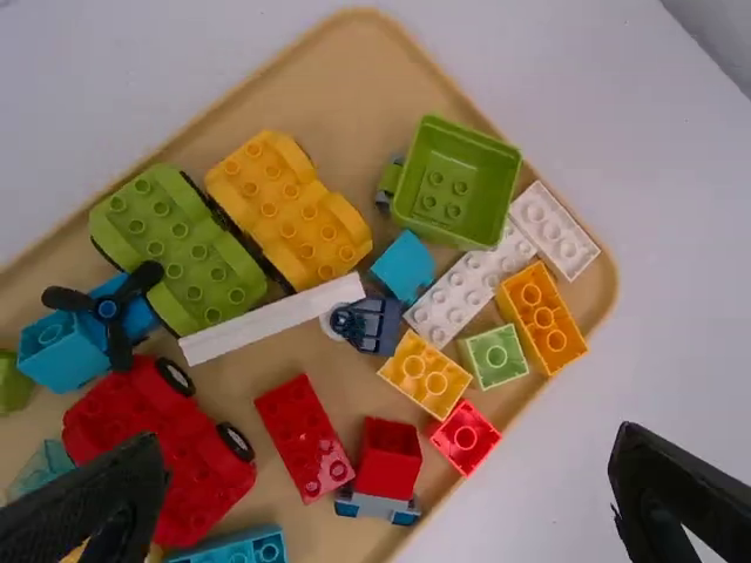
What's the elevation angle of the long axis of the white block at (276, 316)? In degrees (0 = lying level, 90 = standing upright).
1 degree
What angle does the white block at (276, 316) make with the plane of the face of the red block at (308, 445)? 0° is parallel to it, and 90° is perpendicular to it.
2 degrees
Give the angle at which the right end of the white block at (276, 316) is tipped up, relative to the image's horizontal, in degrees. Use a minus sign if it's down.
22
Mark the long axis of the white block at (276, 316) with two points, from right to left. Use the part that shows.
(361, 282) and (183, 354)
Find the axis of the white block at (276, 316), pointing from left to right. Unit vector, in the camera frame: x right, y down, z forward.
(0.91, -0.37, 0.17)
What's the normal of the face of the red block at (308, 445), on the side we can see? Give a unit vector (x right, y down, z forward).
(0.11, -0.10, -0.99)
